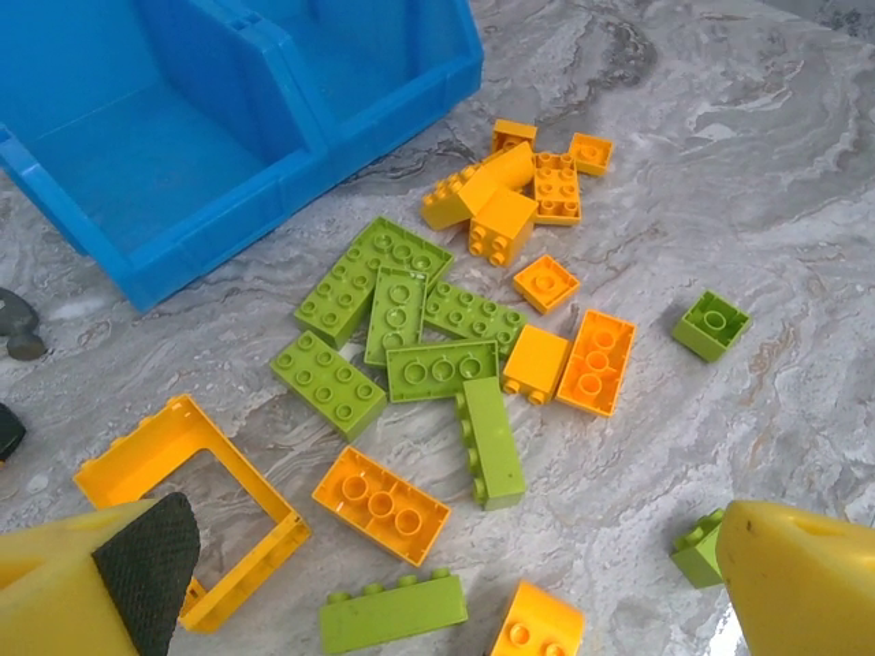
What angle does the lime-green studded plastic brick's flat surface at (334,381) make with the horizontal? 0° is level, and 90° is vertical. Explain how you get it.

Normal (right, down, forward): [0.00, -0.51, -0.86]
Up: [0.02, -0.51, -0.86]
Result: 1°

